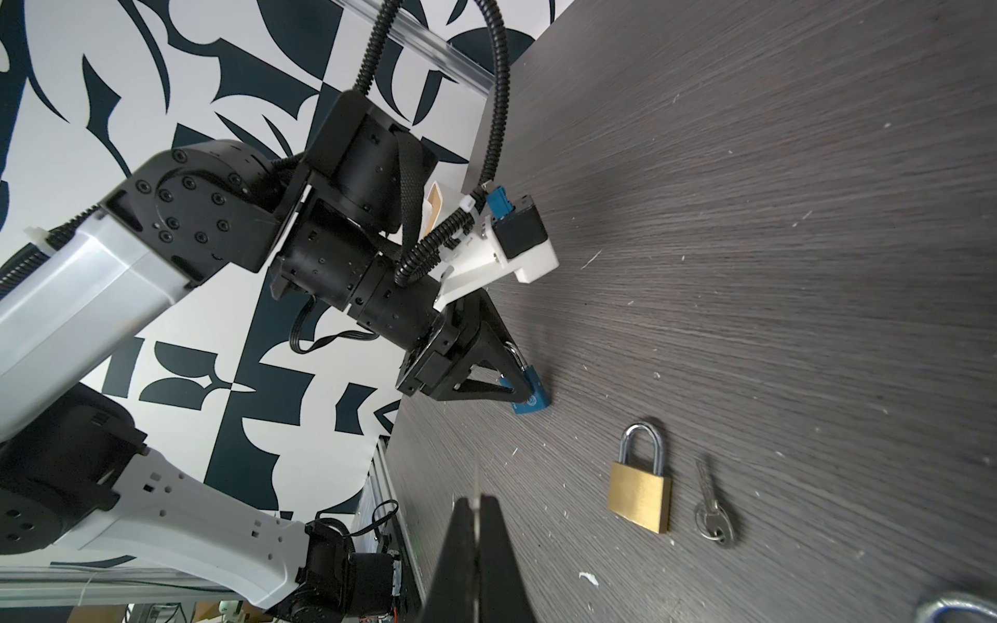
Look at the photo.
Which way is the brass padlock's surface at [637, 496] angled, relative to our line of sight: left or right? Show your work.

Normal (right, down, forward): (-0.83, -0.29, -0.47)
Result: Left.

